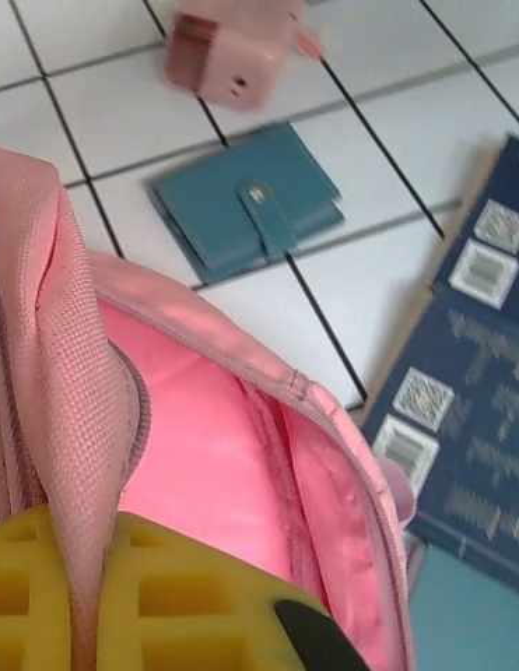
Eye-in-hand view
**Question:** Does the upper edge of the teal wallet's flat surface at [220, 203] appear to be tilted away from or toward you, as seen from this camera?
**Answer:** away

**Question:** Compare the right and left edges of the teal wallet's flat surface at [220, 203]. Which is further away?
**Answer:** right

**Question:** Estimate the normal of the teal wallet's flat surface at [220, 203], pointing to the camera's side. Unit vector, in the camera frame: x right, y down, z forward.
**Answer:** [0.29, -0.32, -0.90]

